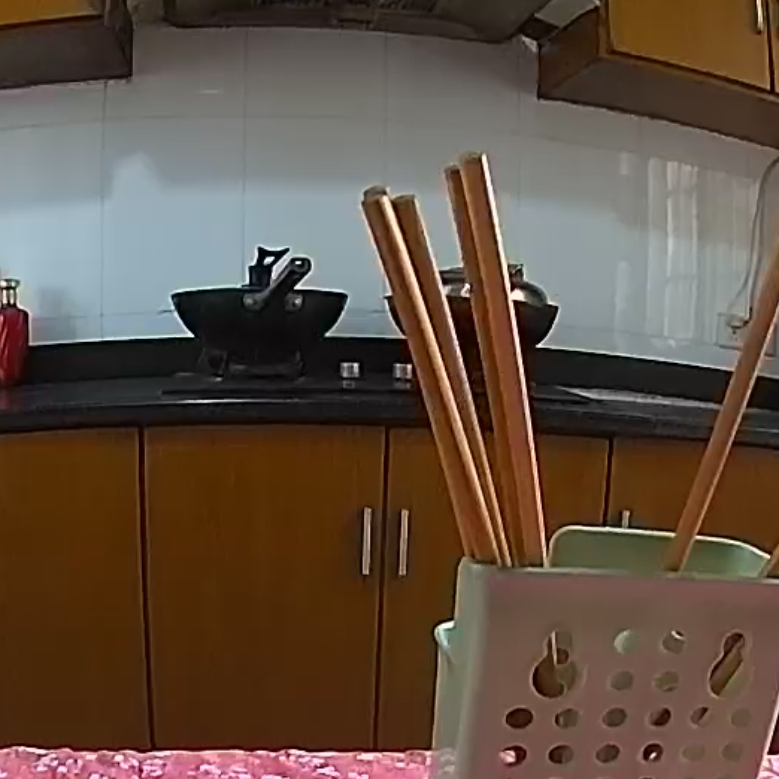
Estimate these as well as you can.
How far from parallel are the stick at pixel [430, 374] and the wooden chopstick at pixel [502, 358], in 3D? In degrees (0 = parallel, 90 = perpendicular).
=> 8 degrees
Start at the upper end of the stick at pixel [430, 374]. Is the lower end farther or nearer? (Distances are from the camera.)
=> farther
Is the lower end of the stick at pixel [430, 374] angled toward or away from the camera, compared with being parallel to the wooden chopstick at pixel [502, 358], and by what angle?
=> 8 degrees toward the camera
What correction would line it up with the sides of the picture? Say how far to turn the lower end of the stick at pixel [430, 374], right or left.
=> turn it 16 degrees left
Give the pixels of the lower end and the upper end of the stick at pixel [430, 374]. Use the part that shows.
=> [483, 565] and [372, 187]
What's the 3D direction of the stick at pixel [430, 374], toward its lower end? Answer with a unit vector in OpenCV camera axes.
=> x=0.27, y=0.89, z=0.37
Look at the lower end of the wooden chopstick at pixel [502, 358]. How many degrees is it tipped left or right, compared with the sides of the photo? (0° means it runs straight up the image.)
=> 10 degrees right
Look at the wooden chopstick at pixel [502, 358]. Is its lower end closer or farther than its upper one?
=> farther
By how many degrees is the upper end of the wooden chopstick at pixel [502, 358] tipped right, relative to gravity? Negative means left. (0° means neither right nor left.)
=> -13
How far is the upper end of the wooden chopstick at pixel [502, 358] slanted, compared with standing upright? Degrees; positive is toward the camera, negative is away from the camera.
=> 30
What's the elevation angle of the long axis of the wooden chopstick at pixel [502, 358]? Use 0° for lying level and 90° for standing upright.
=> 58 degrees
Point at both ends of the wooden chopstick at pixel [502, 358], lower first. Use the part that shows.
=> [534, 565] and [462, 155]
